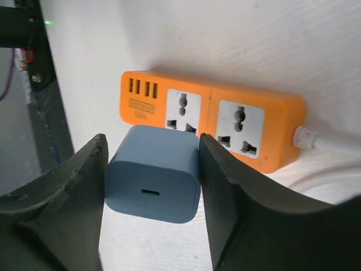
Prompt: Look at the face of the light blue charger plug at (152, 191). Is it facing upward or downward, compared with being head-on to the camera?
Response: Down.

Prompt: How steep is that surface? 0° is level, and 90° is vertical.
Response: 39 degrees.

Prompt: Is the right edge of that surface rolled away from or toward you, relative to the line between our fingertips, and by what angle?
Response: 6 degrees toward.

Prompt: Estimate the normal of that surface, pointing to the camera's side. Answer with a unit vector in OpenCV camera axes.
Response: (-0.05, 0.34, -0.94)

